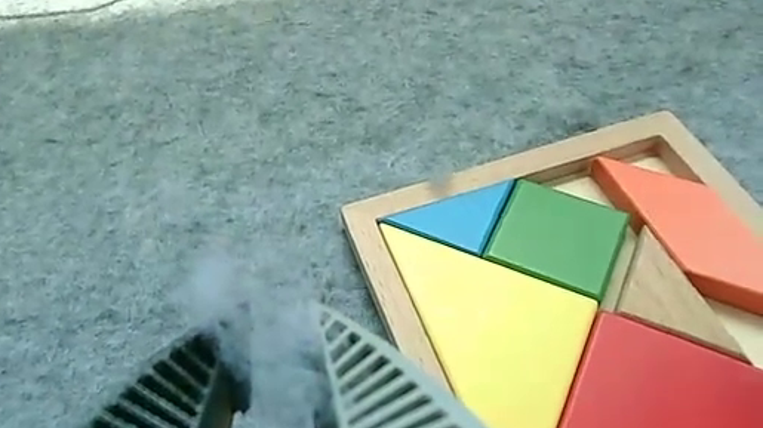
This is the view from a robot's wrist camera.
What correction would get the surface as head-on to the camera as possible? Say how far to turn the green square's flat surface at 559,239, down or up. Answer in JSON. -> {"turn": "down", "degrees": 37}
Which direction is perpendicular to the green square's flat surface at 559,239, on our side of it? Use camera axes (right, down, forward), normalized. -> x=-0.01, y=-0.61, z=-0.79
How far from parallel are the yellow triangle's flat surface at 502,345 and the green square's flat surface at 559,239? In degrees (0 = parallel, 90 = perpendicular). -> 0°.
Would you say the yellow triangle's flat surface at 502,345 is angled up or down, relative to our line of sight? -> Up.
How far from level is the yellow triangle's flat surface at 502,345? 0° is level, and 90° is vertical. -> 0°.
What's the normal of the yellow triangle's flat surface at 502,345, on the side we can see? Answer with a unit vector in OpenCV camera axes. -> x=-0.02, y=-0.61, z=-0.79
